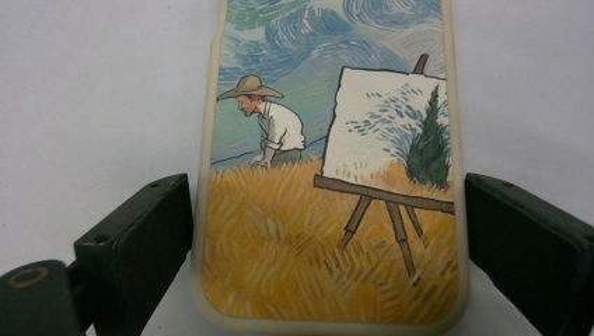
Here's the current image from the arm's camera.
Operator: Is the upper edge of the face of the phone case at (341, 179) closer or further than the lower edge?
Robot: Further.
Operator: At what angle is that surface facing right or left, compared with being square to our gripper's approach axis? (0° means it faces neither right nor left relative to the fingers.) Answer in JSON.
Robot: {"direction": "left", "degrees": 2}
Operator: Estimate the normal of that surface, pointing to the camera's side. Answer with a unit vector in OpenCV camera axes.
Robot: [-0.02, -0.19, -0.98]
